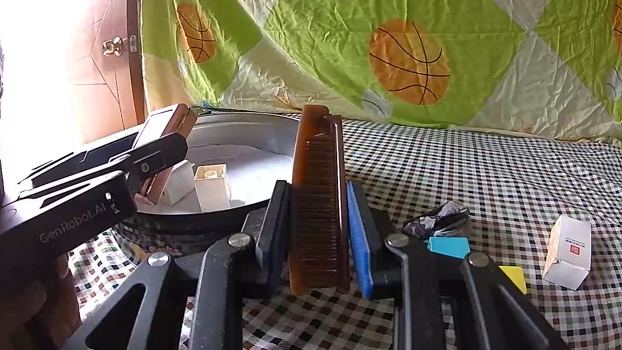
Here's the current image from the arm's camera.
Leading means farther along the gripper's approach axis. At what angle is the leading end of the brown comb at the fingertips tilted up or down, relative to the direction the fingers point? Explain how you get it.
Ends: upper (x=319, y=105); lower (x=318, y=295)
Axis, lower to upper (right, down, forward): (0.02, -0.88, 0.47)
Fingers: (0.01, -0.45, 0.89)
Result: 35 degrees up.
